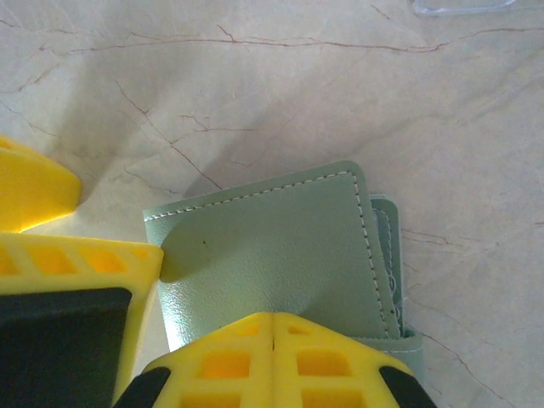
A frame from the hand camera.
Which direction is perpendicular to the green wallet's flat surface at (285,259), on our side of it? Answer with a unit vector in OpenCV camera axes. x=-0.20, y=0.07, z=-0.98
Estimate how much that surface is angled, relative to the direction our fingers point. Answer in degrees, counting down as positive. -22
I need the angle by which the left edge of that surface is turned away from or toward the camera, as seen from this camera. 10° away
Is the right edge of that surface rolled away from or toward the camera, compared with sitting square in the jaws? Toward
